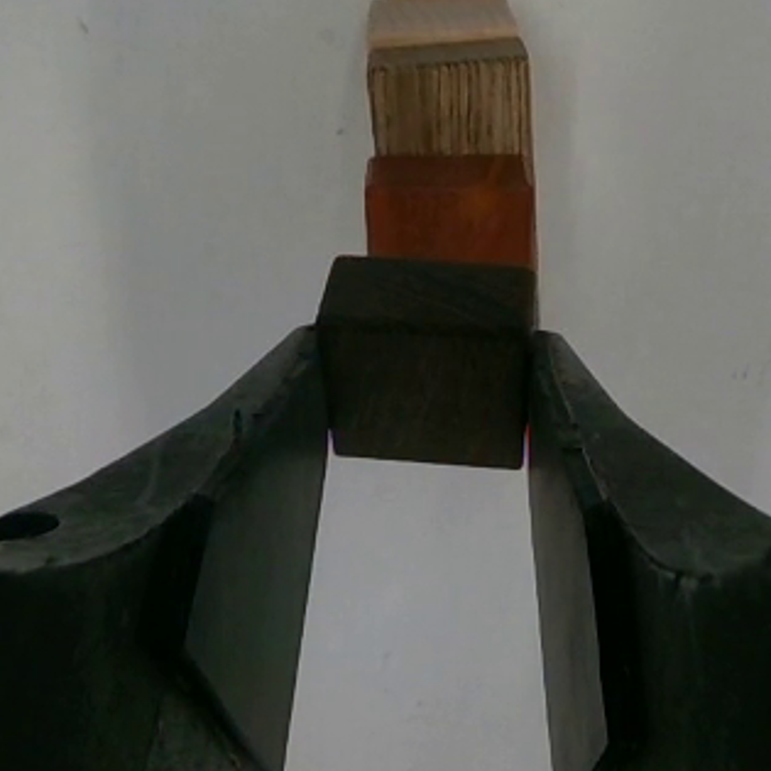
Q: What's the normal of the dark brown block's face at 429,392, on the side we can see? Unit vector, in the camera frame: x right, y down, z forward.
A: [-0.14, 0.71, -0.69]
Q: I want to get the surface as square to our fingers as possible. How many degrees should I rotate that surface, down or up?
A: turn it down by 14 degrees
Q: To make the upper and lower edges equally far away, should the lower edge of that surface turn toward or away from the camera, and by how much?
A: turn it toward the camera by 46 degrees
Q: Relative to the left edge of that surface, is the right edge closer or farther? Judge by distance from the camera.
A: closer
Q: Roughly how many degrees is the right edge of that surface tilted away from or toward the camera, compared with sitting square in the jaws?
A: toward the camera by 4 degrees
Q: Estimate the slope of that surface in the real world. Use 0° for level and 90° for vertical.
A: 12 degrees
